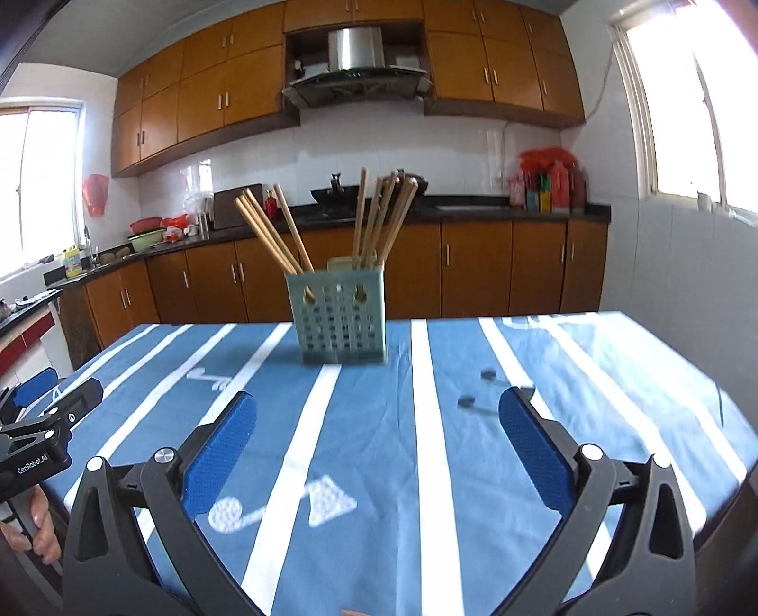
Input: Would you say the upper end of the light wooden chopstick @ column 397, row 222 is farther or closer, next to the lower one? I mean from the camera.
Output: Closer.
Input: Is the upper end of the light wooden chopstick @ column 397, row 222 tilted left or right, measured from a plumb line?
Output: Right.
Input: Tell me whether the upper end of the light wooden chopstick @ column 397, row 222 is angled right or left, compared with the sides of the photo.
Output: Right.
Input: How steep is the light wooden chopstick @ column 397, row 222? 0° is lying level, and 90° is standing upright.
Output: 60 deg.
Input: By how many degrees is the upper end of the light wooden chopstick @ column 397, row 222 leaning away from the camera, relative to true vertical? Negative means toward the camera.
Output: -21
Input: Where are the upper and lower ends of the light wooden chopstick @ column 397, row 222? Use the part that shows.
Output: column 416, row 178 and column 379, row 267
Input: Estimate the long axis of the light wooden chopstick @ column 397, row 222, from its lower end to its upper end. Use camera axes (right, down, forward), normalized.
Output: x=0.32, y=-0.70, z=-0.64
